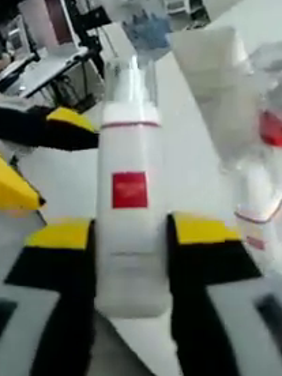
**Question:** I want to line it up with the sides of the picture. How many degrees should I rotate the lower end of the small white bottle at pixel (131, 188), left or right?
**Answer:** 0 degrees

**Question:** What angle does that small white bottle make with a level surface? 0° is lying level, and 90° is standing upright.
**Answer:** 33 degrees

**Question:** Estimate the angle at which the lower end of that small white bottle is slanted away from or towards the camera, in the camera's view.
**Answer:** towards by 15 degrees

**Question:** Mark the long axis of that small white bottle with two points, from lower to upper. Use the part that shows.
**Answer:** (130, 317) and (132, 56)

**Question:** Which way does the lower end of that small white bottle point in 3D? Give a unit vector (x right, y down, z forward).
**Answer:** x=0.01, y=0.98, z=-0.21

